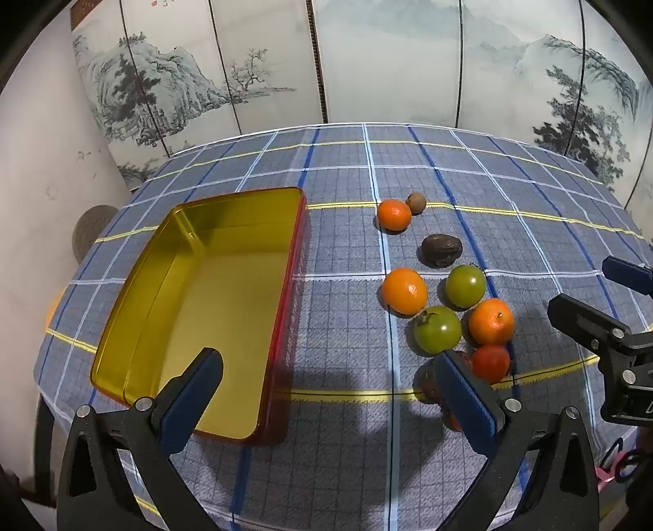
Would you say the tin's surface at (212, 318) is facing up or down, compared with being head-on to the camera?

Up.

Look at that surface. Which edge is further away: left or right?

The left edge.

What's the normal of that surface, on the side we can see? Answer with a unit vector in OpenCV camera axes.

[-0.09, -0.65, -0.76]

